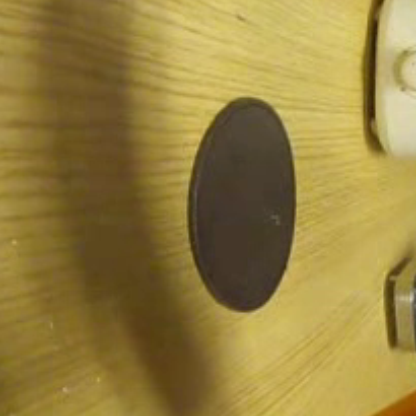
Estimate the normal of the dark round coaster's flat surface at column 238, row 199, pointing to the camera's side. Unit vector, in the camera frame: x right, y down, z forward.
(0.85, 0.12, -0.52)
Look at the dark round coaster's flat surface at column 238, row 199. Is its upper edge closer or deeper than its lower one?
Closer.
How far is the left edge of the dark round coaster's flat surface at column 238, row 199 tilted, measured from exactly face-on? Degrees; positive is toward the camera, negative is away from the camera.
61
